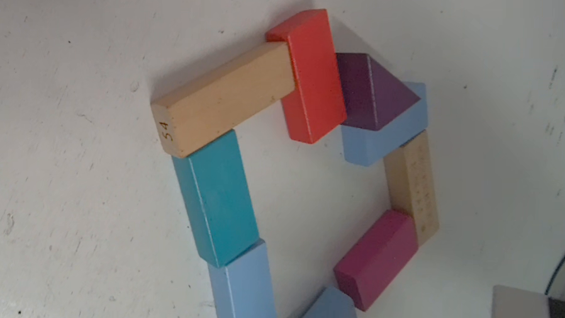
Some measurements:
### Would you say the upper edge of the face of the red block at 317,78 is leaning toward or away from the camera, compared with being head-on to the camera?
Toward the camera

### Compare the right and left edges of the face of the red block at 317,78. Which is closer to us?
The left edge

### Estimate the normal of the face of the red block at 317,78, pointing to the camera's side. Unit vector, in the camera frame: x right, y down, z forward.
(0.76, 0.22, -0.61)

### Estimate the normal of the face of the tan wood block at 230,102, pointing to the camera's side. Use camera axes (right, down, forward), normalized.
(0.77, 0.20, -0.61)

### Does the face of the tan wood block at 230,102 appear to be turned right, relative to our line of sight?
Yes

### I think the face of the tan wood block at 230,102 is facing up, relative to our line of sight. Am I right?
No

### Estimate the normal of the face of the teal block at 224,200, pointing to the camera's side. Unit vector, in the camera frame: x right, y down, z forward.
(0.78, 0.21, -0.59)

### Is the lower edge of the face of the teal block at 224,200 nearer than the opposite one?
No

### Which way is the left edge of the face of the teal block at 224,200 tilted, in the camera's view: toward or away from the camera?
Toward the camera

